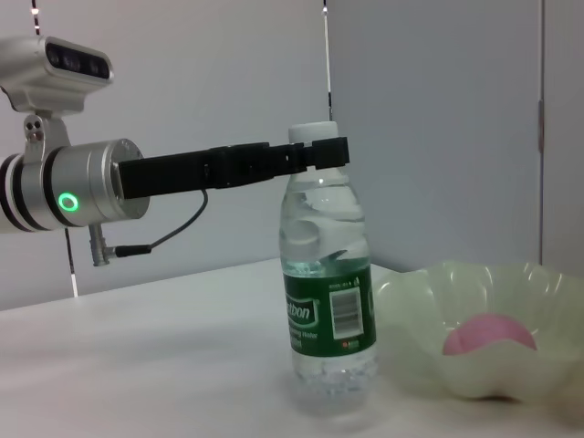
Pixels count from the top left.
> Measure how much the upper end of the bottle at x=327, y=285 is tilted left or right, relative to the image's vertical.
left by 5 degrees
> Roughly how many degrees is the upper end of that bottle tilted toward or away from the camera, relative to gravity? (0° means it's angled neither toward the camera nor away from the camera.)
0 degrees
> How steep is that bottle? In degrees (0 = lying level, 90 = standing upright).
89 degrees
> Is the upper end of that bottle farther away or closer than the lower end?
closer
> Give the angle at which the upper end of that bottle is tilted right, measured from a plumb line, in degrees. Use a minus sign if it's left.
-1
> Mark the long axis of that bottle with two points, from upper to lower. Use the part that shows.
x=317, y=167 and x=338, y=411
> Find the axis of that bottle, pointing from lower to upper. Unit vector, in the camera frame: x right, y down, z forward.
(-0.09, -0.98, -0.17)
